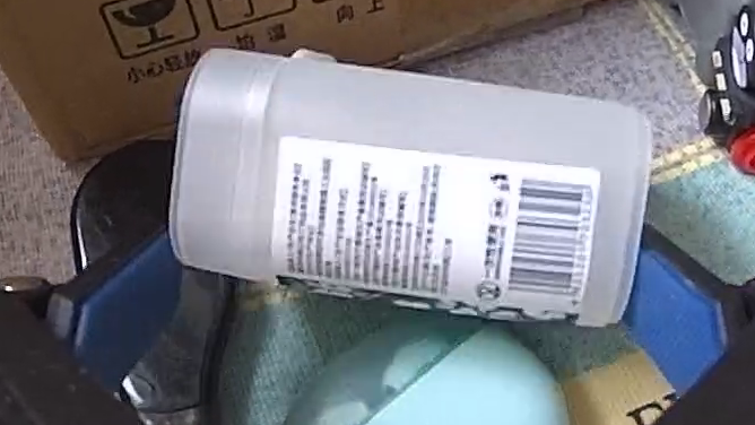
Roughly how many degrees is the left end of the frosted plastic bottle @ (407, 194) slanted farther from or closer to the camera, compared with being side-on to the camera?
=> 4° farther
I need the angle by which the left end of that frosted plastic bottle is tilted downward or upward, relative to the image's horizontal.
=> 8° up
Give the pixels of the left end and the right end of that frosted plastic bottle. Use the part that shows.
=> (171, 158) and (644, 221)
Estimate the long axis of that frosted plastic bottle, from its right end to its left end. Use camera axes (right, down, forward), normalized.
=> x=-0.99, y=-0.14, z=0.09
